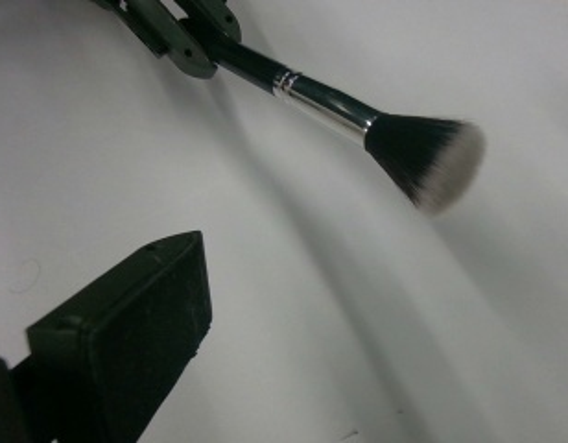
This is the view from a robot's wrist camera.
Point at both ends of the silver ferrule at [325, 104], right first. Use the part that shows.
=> [373, 127] and [275, 79]
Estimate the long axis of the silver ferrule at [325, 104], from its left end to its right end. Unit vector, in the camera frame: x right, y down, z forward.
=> (0.63, 0.48, -0.62)
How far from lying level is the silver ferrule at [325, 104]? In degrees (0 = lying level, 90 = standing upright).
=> 13 degrees.
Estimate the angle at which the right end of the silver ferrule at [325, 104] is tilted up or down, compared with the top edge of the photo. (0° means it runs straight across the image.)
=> Down by 26 degrees.
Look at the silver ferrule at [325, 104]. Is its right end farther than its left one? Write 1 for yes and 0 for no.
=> 0
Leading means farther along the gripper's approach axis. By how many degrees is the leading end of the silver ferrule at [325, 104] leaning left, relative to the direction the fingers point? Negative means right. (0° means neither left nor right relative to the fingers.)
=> 51
